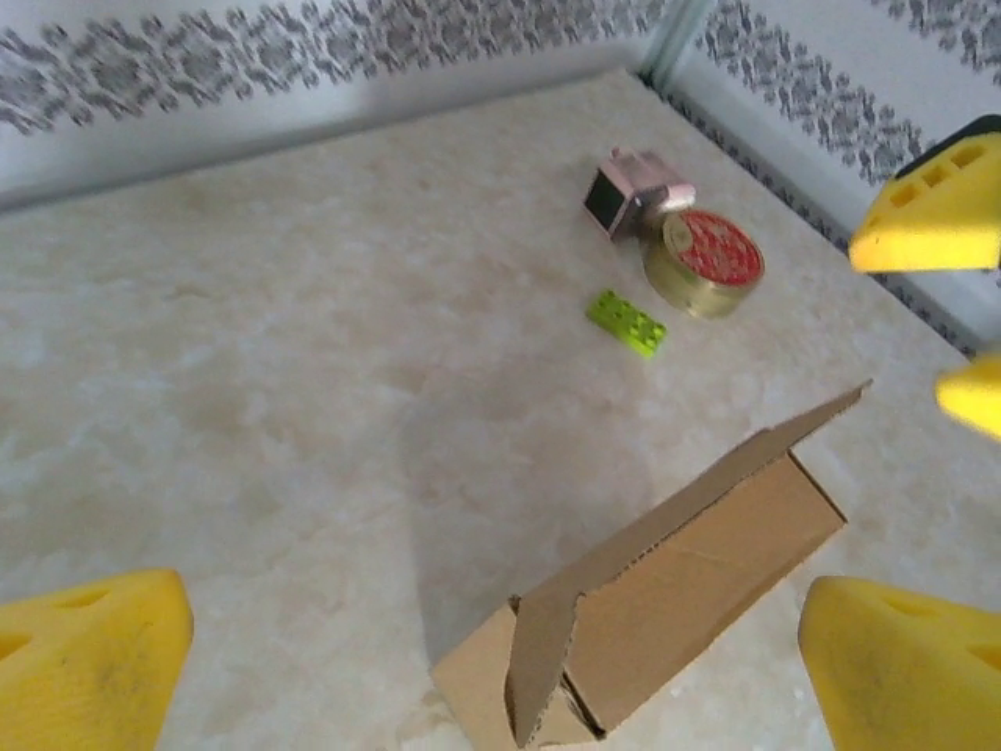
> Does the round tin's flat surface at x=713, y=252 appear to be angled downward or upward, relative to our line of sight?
up
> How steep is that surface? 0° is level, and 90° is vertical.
1°
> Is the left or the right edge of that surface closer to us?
left
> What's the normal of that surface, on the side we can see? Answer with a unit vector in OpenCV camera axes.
x=0.23, y=-0.55, z=-0.80
